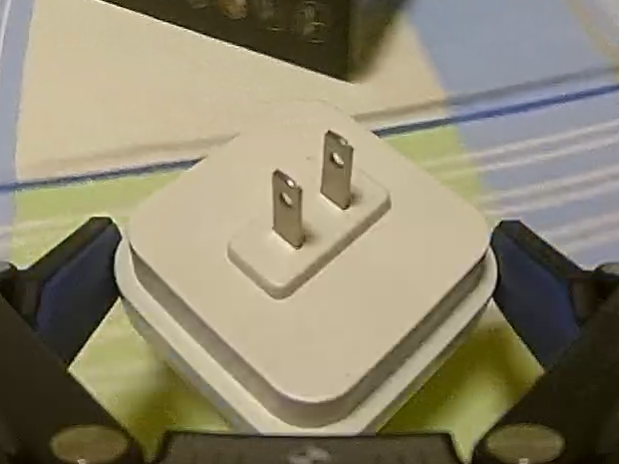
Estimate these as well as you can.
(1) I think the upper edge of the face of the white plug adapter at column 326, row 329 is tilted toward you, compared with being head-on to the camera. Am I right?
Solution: No
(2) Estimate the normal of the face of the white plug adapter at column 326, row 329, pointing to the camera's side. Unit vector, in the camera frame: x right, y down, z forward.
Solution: x=0.06, y=-0.57, z=-0.82
